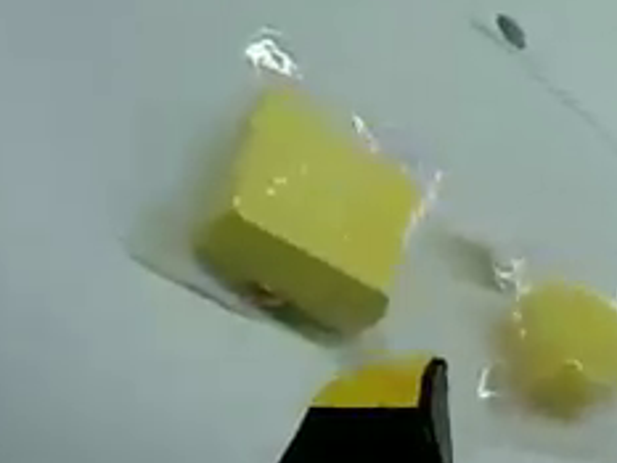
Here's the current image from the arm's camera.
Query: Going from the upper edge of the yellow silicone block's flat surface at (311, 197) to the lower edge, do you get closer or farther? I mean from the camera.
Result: closer
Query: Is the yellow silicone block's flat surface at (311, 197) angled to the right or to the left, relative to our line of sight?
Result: to the right
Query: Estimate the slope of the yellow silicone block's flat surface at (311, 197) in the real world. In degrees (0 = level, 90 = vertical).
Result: 2°
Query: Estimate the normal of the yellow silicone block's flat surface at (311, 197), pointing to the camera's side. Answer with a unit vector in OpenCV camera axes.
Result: x=0.47, y=-0.43, z=-0.77
